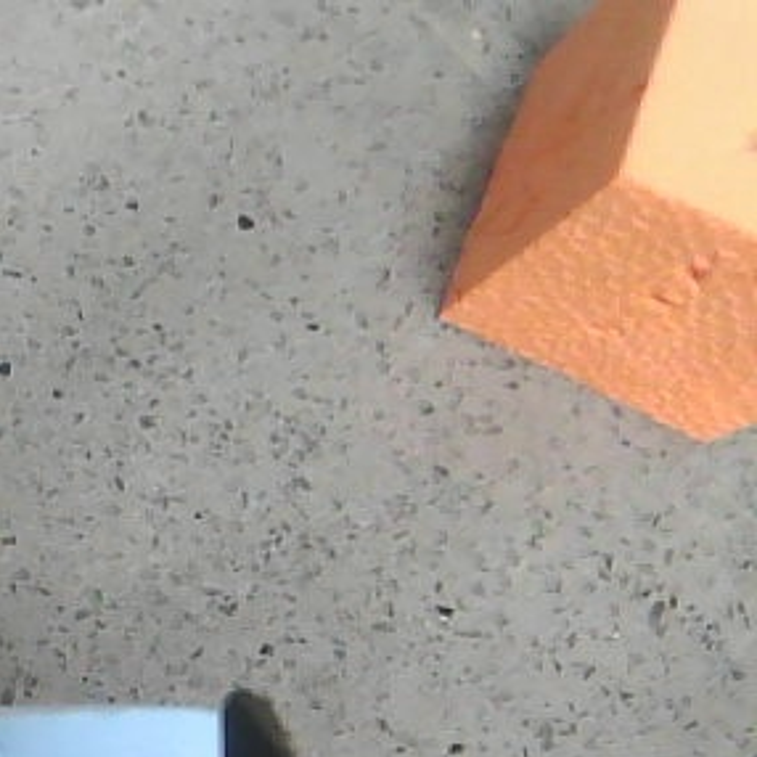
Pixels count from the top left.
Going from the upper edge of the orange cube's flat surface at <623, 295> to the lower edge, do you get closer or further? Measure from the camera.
Further
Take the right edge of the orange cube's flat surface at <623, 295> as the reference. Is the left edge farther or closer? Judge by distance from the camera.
Farther
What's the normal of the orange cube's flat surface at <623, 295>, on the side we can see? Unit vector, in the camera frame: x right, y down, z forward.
[-0.32, 0.84, -0.44]
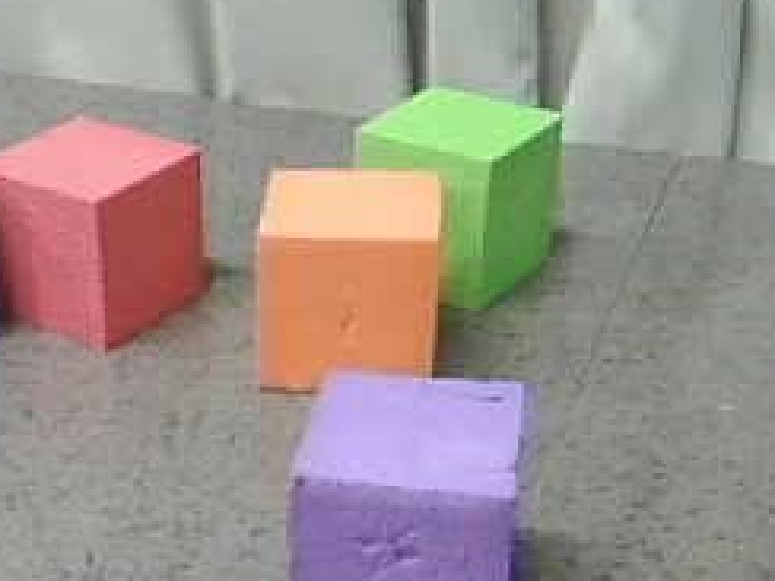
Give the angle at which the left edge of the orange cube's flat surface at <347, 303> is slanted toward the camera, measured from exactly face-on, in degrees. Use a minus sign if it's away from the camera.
-4
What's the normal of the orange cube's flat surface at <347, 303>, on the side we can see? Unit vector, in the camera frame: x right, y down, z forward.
[-0.04, 0.45, -0.89]
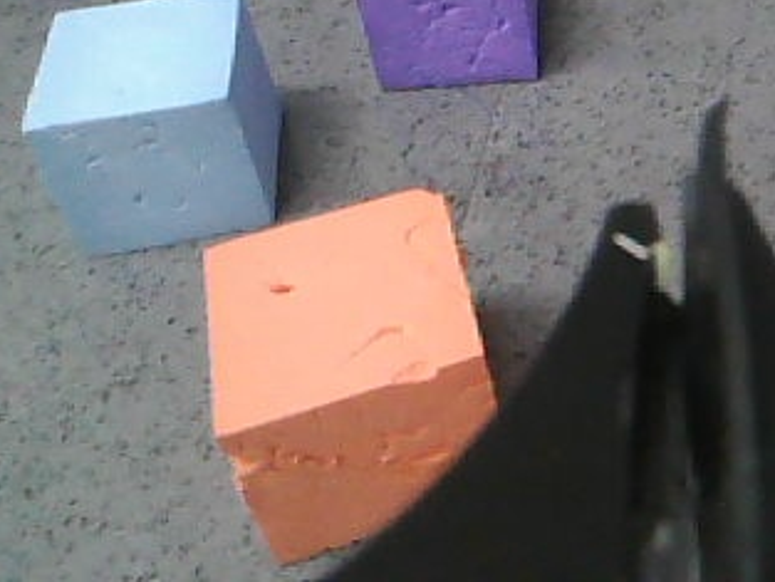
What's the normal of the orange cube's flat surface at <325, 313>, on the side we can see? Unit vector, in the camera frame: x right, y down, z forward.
[-0.18, -0.64, -0.75]
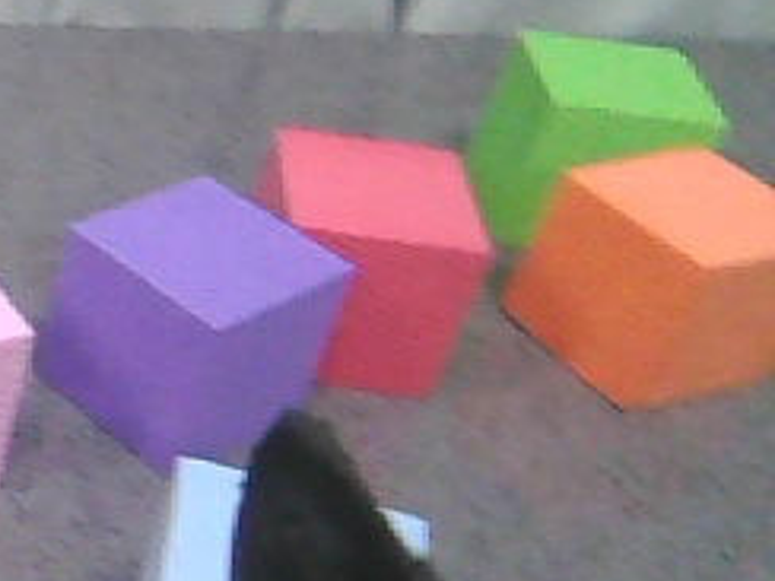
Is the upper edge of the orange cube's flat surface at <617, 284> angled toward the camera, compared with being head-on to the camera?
Yes
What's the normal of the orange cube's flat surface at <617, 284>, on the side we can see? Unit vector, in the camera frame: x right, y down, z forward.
[-0.72, 0.16, -0.67]
